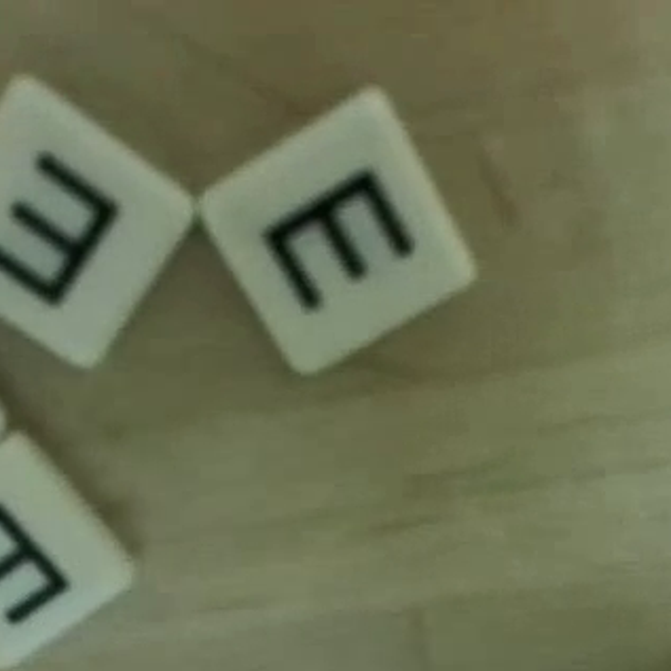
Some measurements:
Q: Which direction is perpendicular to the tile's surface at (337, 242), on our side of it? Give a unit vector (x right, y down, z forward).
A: x=-0.05, y=0.27, z=-0.96
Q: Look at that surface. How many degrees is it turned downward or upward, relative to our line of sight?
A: Down by 13°
